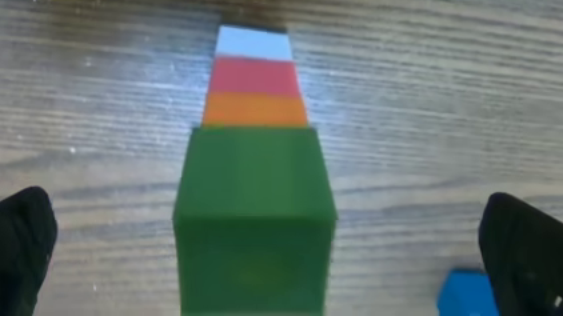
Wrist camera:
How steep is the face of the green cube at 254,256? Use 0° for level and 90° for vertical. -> 5°
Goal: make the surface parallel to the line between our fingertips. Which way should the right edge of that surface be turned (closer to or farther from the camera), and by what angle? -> turn it closer to the camera by 3°
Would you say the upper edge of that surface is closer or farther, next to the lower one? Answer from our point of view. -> closer
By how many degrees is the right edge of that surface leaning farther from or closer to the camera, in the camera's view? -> farther from the camera by 1°
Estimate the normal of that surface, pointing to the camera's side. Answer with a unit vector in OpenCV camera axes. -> x=0.06, y=0.50, z=-0.87
